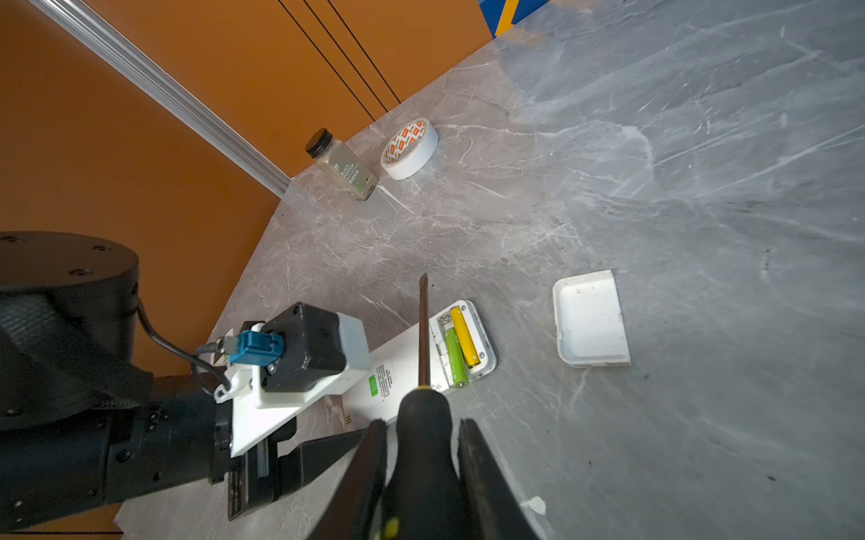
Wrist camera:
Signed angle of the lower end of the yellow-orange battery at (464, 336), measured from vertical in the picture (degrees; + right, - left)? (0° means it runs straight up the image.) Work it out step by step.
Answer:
Ends: lower (475, 366); upper (453, 308)
Result: 20
